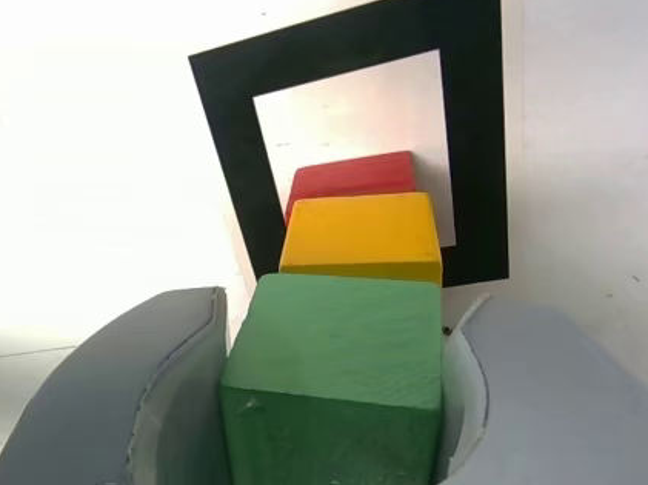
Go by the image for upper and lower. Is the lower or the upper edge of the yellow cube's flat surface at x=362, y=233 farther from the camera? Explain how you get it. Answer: Normal (right, down, forward): (-0.08, -0.86, -0.50)
Result: The upper edge.
